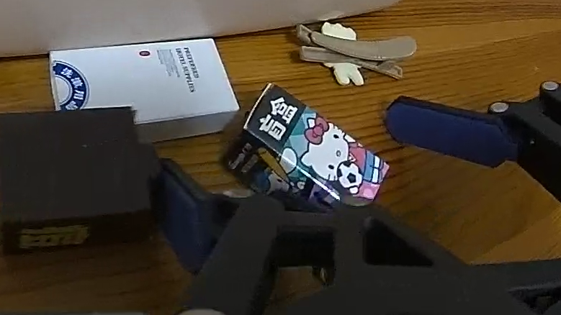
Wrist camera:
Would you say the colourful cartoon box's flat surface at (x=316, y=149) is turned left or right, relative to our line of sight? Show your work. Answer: Normal (right, down, forward): x=0.43, y=-0.42, z=-0.80
Result: right
